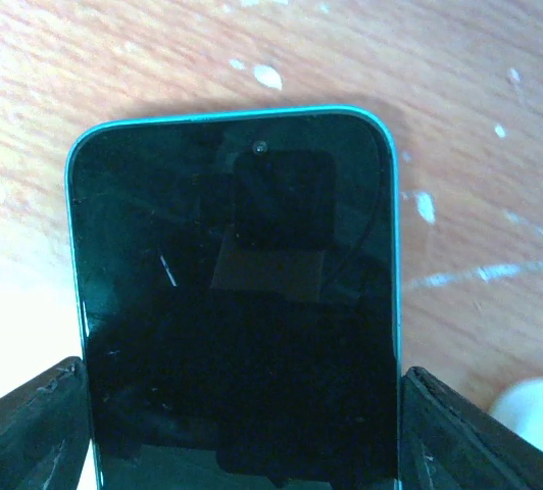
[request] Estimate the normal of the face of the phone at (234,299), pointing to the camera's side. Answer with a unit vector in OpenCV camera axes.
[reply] [0.03, 0.10, -0.99]
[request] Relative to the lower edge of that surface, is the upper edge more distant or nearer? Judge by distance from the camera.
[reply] nearer
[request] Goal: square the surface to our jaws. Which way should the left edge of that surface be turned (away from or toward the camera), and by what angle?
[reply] turn it toward the camera by 2°
